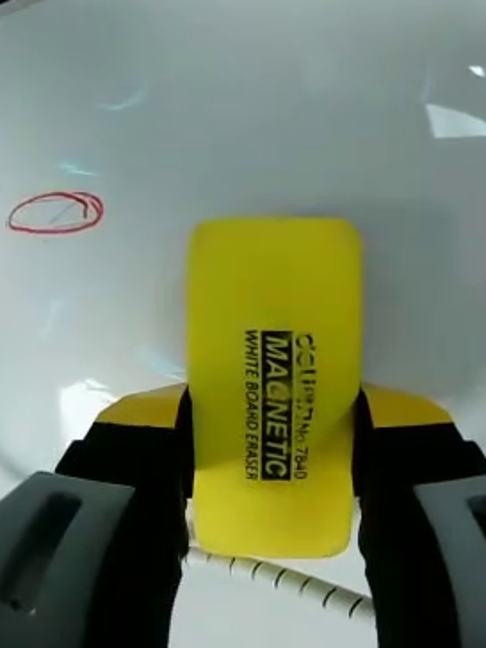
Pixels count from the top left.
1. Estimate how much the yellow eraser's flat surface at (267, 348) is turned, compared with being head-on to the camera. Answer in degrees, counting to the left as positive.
1
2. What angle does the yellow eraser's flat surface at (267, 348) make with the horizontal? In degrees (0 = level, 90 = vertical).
2°.
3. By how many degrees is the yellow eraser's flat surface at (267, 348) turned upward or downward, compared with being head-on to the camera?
7° downward.
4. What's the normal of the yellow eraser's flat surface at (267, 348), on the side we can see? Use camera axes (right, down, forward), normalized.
(-0.09, 0.05, -1.00)
